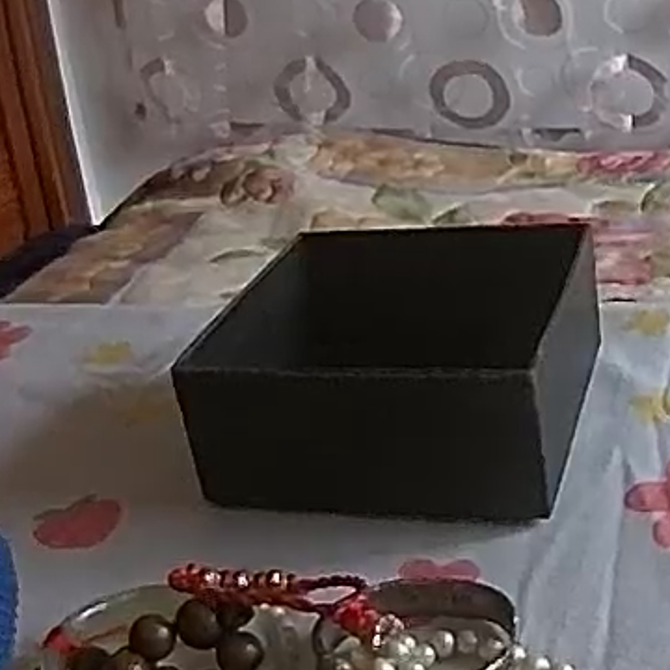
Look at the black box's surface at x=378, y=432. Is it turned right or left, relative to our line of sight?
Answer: Left.
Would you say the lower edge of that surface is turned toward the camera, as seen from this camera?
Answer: Nope.
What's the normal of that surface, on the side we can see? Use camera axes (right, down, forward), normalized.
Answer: x=-0.33, y=0.45, z=-0.83
